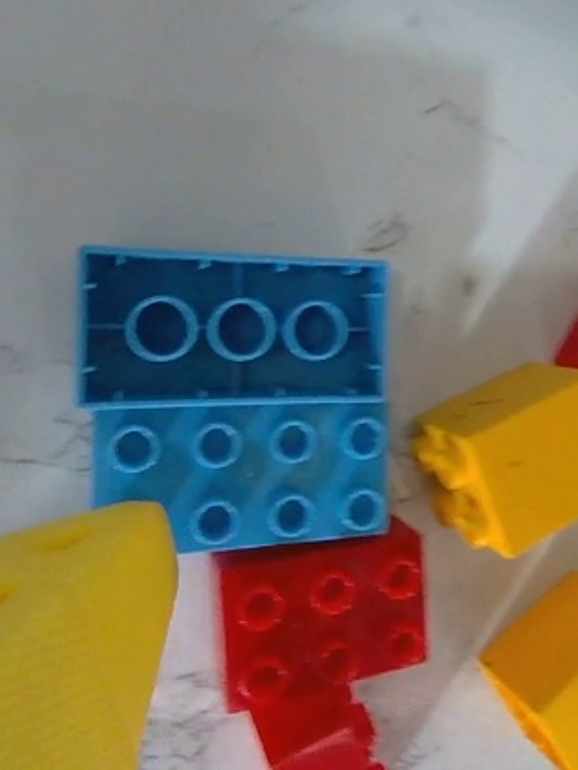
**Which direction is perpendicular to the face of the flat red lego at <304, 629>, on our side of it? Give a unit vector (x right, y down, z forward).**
x=0.22, y=0.09, z=-0.97

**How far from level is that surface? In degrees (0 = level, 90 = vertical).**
1°

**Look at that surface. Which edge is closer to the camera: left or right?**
the left edge

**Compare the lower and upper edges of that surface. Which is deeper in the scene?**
the lower edge

